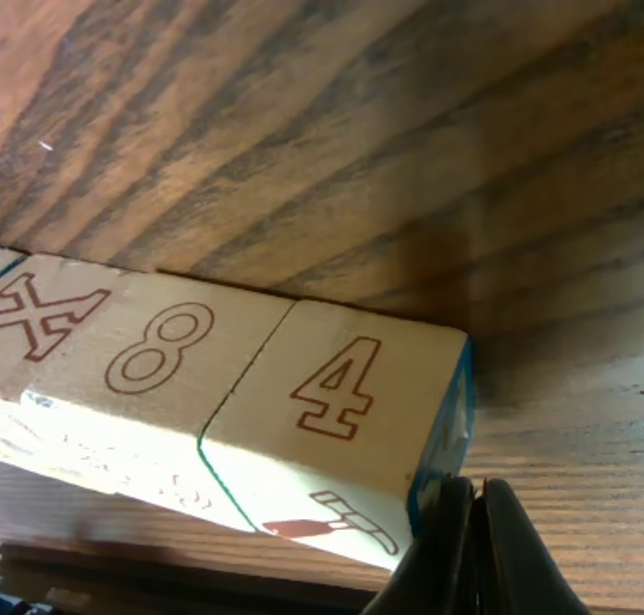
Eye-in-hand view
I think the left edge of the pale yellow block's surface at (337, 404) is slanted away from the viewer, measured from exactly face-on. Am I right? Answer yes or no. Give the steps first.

Normal (right, down, forward): [-0.26, -0.66, -0.70]
Result: Yes.

